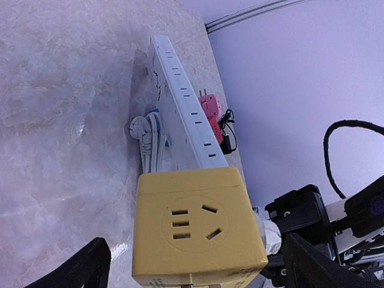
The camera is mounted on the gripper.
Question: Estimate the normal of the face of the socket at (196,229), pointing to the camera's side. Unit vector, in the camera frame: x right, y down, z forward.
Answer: (0.03, -0.75, -0.66)

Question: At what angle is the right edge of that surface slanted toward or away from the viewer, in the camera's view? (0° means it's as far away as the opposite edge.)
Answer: 3 degrees away from the viewer.

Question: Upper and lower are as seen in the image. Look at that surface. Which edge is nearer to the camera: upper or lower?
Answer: The lower edge.

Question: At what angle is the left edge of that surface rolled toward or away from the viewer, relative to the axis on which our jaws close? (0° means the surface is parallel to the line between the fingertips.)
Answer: 3 degrees toward the viewer.

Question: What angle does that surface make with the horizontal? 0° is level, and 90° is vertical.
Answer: 60 degrees.

